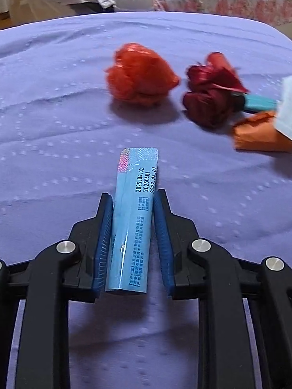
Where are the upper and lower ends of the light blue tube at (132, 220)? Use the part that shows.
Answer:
(137, 146) and (125, 293)
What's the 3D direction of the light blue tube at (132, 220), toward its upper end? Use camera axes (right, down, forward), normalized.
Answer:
x=0.03, y=-0.82, z=0.57
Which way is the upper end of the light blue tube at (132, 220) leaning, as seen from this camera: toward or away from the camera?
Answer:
away
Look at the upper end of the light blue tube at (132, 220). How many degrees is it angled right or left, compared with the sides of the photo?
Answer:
5 degrees right
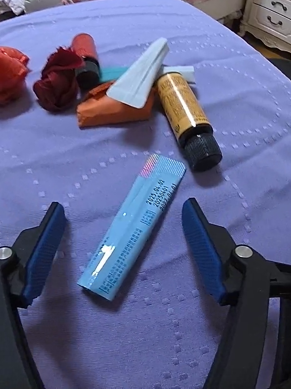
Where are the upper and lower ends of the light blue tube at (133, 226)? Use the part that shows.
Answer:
(170, 157) and (92, 293)
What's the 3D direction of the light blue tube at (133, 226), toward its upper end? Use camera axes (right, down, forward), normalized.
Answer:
x=0.41, y=-0.74, z=0.53
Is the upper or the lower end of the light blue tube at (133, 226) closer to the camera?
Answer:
lower
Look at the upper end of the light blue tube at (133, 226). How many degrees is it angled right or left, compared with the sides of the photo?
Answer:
30 degrees right
